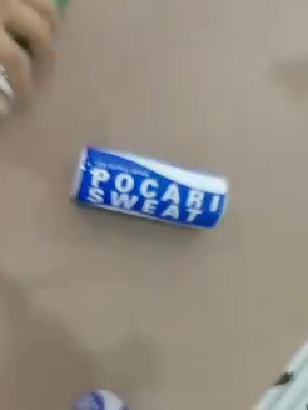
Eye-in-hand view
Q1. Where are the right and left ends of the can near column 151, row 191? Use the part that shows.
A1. column 226, row 209 and column 76, row 174

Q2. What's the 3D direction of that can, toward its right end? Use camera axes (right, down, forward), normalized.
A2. (0.95, 0.22, 0.22)

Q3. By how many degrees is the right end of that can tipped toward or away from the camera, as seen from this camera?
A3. Away by 13°.

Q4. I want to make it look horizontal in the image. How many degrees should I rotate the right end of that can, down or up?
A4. Turn it up by 13°.

